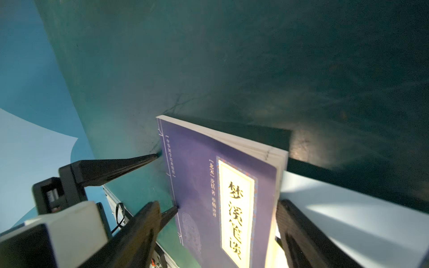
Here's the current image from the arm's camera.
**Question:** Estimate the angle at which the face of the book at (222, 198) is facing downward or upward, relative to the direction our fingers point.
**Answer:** 2 degrees upward

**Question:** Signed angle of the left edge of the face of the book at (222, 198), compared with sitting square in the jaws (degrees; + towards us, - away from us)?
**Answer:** -41

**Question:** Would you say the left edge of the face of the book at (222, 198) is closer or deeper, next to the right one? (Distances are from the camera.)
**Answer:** Deeper

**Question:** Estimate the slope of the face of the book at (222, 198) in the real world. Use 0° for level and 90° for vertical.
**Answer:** 4 degrees

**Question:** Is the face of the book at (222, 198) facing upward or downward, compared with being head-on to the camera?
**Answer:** Downward

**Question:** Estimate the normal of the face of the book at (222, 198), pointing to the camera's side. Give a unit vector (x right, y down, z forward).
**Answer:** x=-0.66, y=0.32, z=-0.68

